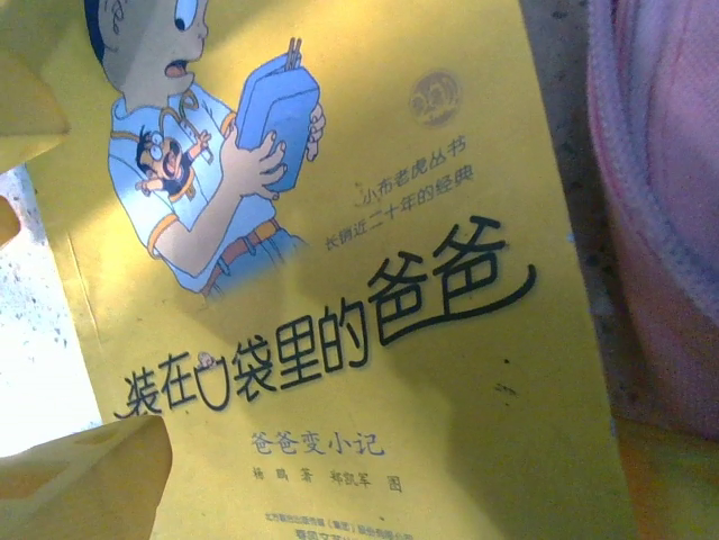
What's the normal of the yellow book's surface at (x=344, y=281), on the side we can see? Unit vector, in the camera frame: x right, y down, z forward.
(-0.46, 0.12, -0.88)
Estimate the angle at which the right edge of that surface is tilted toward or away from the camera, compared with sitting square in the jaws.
Toward by 27 degrees
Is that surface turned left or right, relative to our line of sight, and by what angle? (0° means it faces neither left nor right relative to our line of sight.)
Left by 30 degrees
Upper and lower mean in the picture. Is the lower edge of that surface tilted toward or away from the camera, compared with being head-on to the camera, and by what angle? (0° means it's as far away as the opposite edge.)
Away by 10 degrees
